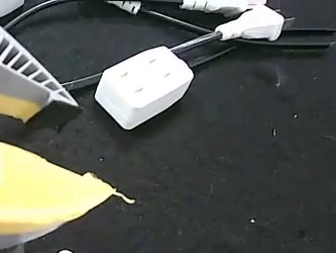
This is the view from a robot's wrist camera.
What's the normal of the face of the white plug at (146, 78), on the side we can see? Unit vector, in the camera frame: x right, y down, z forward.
[0.45, -0.45, -0.77]
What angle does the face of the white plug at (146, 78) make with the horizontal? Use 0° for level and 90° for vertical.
9 degrees
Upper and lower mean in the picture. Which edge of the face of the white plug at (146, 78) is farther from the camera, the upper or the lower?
upper
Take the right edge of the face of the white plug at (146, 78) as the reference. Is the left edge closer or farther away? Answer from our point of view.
closer
